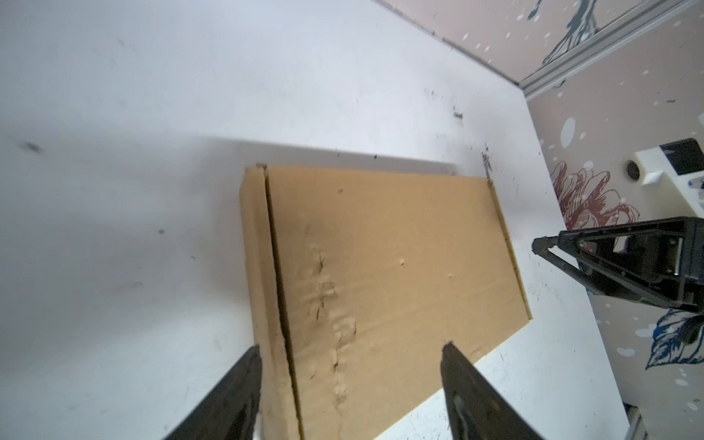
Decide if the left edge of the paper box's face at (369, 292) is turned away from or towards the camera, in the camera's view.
towards the camera

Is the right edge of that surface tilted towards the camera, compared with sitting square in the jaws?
no

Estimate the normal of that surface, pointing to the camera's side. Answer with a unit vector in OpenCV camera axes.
(0.54, -0.26, -0.80)

